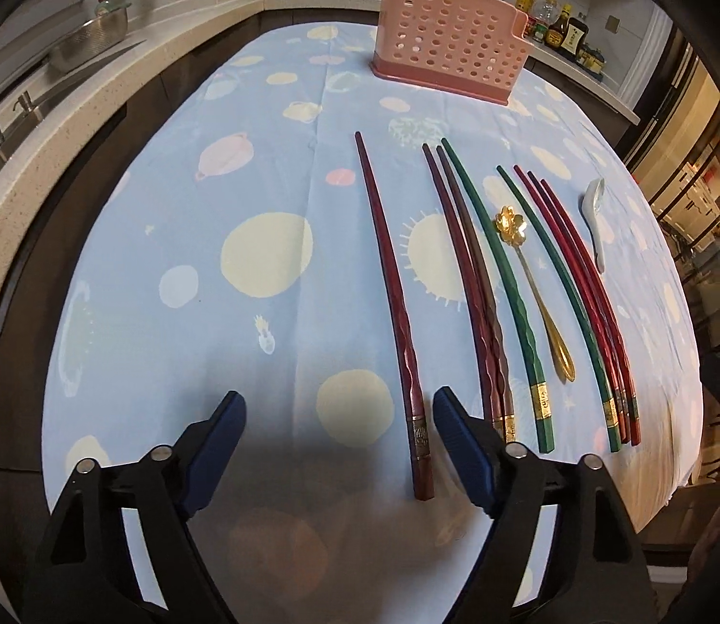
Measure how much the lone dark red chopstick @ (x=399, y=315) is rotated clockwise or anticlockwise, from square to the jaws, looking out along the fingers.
anticlockwise by 7 deg

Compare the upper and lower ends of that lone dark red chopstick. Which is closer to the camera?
the lower end

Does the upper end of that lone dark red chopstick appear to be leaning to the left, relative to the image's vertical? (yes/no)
yes

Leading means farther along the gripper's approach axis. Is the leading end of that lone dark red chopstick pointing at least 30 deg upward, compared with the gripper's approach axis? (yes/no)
yes

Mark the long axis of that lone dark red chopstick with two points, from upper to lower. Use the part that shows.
(x=356, y=132) and (x=424, y=500)

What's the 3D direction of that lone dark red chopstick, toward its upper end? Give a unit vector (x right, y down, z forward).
x=-0.13, y=-0.92, z=0.36

